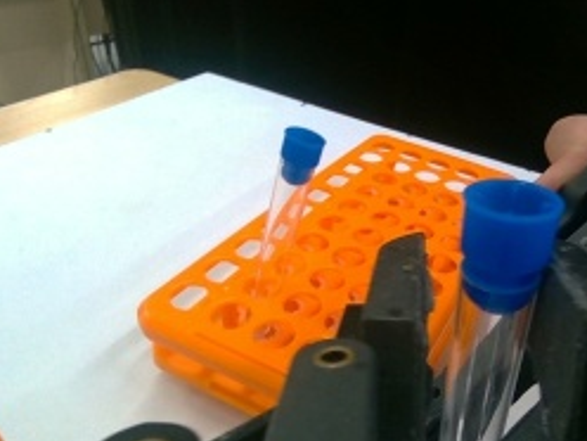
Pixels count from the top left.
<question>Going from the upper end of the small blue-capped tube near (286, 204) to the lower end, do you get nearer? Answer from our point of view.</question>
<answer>No</answer>
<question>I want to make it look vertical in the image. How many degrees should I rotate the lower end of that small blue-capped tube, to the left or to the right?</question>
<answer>Turn it to the right by 17 deg</answer>
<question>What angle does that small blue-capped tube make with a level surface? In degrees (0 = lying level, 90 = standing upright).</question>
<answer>75 deg</answer>
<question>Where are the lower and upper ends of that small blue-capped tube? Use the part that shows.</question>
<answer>(263, 277) and (308, 130)</answer>
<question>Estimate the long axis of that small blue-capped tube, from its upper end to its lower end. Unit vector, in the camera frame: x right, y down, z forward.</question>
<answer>[-0.25, 0.75, 0.61]</answer>
